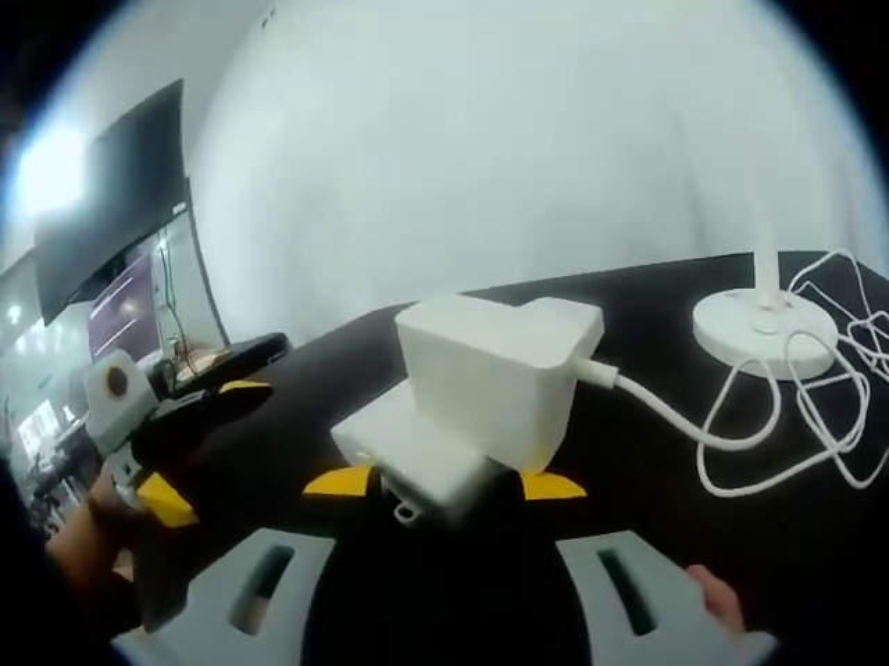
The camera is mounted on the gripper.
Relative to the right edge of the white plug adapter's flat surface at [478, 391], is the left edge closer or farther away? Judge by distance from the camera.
farther away
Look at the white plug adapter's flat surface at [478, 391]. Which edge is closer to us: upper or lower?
upper
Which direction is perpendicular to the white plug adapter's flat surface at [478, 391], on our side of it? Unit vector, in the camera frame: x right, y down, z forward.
[-0.65, 0.42, -0.63]
